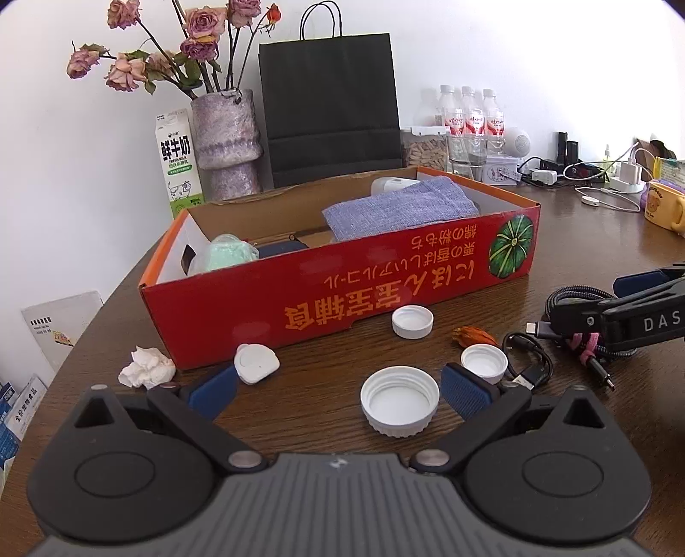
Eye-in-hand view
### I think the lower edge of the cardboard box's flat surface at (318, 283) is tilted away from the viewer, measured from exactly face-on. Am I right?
yes

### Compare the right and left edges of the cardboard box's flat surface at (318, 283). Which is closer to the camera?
the left edge

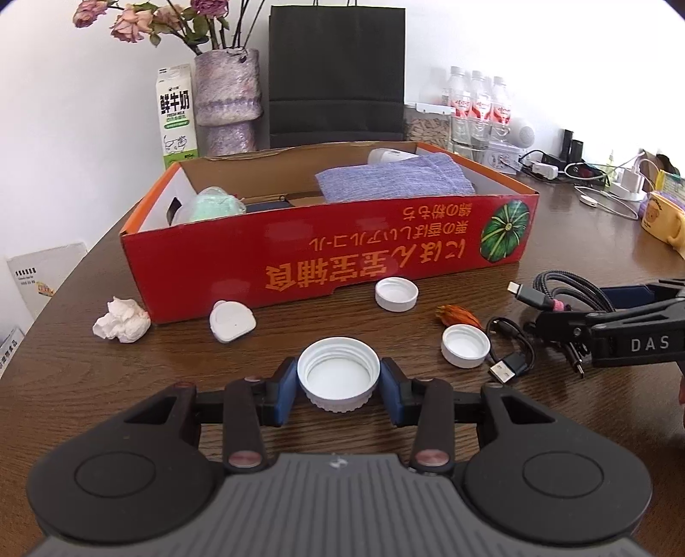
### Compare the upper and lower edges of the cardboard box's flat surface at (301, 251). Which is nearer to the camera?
the upper edge

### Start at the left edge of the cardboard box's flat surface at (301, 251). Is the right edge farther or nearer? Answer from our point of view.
farther

